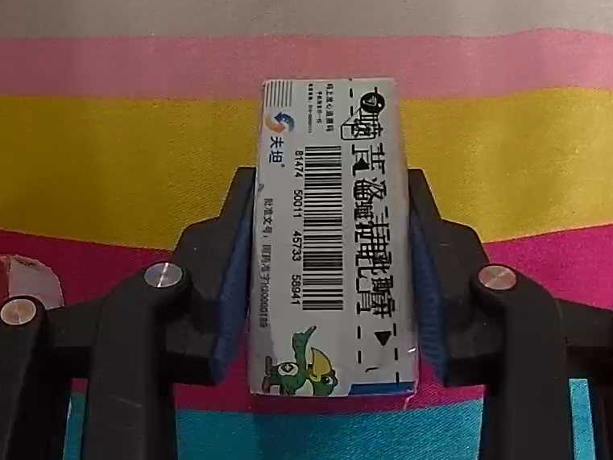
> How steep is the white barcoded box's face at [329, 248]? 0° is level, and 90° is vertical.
5°
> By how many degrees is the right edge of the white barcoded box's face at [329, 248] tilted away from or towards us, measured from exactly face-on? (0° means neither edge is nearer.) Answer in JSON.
{"direction": "towards", "degrees": 2}
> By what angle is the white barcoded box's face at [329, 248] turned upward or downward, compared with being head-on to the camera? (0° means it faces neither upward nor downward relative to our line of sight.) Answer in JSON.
{"direction": "up", "degrees": 14}
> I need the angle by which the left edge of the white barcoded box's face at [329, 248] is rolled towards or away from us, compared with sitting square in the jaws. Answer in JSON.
{"direction": "away", "degrees": 3}
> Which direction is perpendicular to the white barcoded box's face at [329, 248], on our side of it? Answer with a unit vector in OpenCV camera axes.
[-0.07, -0.27, -0.96]
